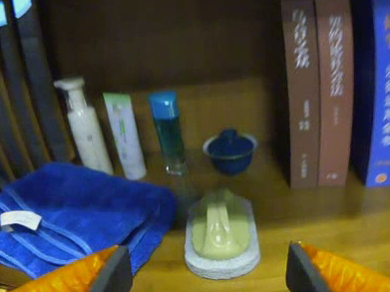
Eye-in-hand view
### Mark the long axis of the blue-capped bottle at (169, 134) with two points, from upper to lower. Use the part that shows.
(160, 91) and (178, 177)

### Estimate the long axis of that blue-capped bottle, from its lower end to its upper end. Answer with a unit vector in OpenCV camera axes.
[-0.12, -0.84, -0.53]

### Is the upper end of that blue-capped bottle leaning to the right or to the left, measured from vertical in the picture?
left

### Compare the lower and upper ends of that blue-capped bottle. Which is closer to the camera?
upper

